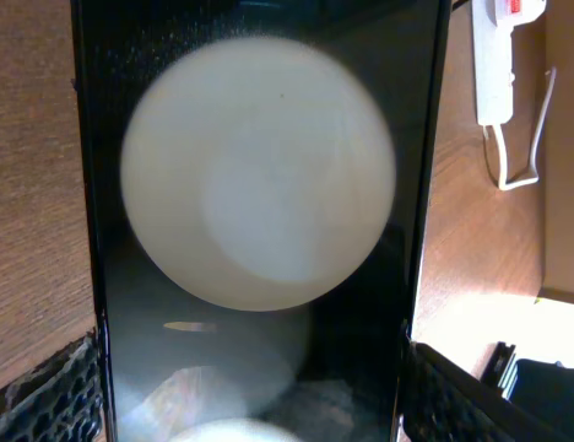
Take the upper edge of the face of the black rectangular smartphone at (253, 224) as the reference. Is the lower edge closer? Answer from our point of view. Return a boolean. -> False
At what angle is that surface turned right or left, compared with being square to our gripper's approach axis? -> Right by 4°
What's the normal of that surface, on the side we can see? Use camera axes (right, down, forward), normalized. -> (0.13, 0.21, -0.97)
